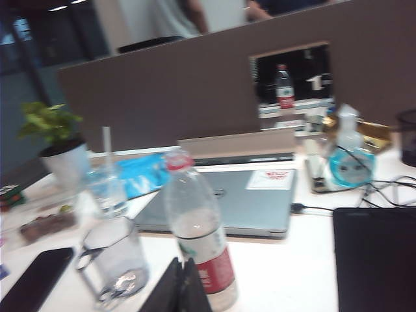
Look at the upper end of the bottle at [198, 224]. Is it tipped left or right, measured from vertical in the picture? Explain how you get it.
Ends: upper [171, 151]; lower [228, 308]
Result: Left.
